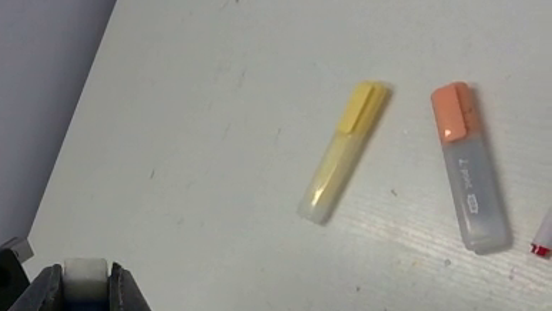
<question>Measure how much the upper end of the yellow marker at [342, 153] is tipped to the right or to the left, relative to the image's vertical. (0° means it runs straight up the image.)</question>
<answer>to the right by 26 deg</answer>
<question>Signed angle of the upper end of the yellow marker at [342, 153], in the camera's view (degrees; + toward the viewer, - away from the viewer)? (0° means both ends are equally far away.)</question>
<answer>0</answer>
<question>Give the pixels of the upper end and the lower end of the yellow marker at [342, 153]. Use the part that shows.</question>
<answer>[377, 82] and [309, 219]</answer>
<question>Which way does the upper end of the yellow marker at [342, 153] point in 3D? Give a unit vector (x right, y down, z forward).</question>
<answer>[0.40, -0.92, -0.04]</answer>
